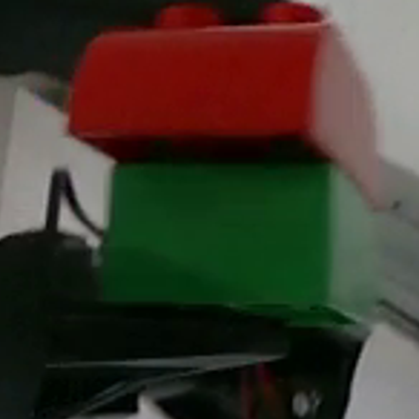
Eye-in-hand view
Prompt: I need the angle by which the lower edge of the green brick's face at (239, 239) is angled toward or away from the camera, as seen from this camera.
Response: 2° away from the camera

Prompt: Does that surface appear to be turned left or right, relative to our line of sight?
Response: Left

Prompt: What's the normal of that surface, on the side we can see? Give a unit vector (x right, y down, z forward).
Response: [-0.35, 0.01, -0.93]

